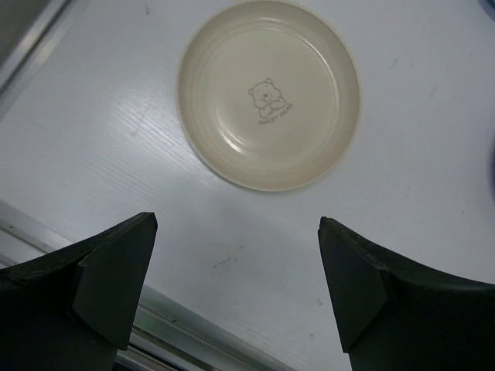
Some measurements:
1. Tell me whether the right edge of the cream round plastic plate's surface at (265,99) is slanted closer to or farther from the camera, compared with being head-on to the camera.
farther
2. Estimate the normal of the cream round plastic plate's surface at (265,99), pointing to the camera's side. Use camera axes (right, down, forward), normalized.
(0.18, 0.03, -0.98)
